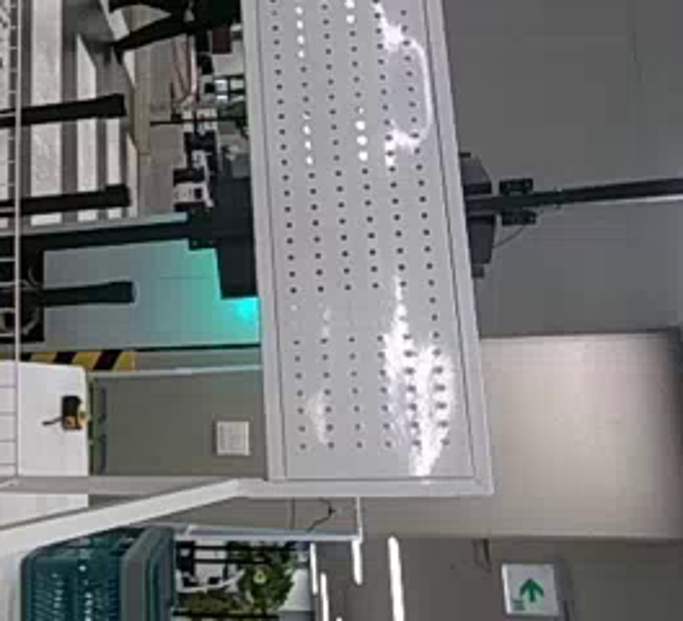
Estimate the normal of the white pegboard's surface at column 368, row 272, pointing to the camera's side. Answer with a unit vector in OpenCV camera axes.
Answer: x=0.18, y=-0.15, z=-0.97
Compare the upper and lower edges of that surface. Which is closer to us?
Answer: lower
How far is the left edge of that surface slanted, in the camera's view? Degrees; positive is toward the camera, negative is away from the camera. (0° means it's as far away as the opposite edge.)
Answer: 13
